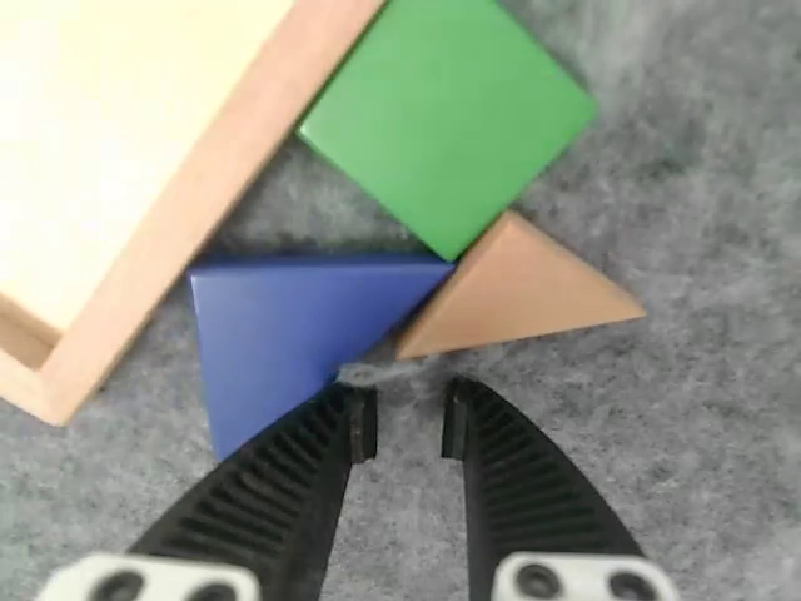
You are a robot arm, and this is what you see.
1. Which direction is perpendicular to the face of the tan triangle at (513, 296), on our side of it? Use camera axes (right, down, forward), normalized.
[0.05, 0.53, -0.85]
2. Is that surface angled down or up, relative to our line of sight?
down
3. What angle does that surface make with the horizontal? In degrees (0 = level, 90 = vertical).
11 degrees
